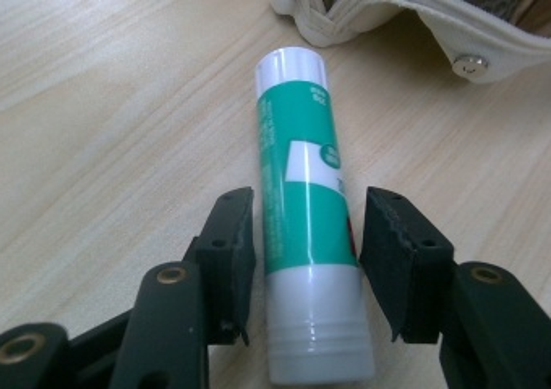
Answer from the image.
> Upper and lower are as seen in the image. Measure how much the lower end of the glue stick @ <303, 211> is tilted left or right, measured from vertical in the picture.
right by 6 degrees
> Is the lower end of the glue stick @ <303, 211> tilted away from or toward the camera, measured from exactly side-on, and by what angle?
toward by 23 degrees
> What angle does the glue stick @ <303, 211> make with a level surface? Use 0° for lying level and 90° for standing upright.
1 degree
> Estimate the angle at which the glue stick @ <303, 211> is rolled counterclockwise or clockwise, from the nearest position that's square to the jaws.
counterclockwise by 5 degrees
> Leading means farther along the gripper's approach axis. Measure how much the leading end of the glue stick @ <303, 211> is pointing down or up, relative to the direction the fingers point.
up by 51 degrees
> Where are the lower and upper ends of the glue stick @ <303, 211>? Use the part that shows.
<320, 383> and <287, 48>
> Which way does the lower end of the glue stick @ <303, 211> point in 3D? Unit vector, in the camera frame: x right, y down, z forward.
x=0.06, y=0.93, z=-0.37
